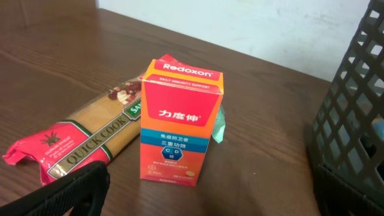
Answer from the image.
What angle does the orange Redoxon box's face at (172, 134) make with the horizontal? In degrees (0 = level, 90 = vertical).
90°.
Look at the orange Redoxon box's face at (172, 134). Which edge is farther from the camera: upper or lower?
Lower.
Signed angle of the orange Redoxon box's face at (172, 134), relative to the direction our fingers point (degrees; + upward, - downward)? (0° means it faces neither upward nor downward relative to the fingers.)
-11
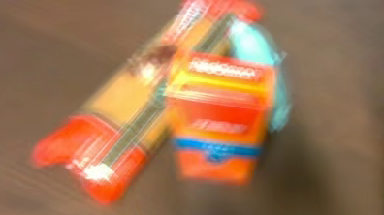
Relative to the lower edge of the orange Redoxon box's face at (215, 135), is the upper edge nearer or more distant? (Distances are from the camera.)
Nearer.
